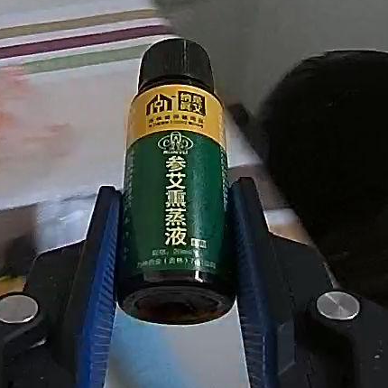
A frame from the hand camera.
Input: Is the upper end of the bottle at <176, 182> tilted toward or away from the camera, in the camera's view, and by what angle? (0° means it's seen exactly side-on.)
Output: Away by 35 degrees.
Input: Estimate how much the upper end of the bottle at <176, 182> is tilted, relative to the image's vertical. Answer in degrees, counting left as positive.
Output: -1
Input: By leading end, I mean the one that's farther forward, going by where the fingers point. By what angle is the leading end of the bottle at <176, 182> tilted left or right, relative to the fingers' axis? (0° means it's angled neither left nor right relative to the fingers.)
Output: Right by 1 degree.
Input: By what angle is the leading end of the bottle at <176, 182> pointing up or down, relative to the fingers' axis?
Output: Up by 30 degrees.
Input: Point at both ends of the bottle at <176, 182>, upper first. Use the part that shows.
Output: <178, 38> and <175, 325>
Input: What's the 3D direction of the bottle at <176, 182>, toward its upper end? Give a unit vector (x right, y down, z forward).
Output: [-0.01, -0.86, 0.52]
